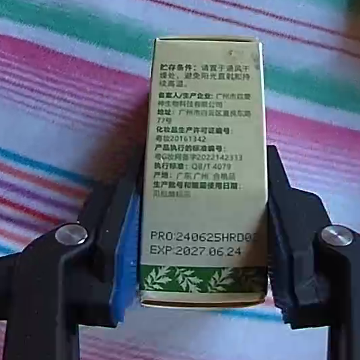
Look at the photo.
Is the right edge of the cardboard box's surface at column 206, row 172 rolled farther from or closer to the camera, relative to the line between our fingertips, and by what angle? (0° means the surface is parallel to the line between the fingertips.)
0 degrees

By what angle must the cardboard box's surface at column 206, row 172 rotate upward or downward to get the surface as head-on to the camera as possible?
turn it down by 10 degrees

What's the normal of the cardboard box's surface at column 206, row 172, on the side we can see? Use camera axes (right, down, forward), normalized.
x=-0.05, y=-0.16, z=-0.99

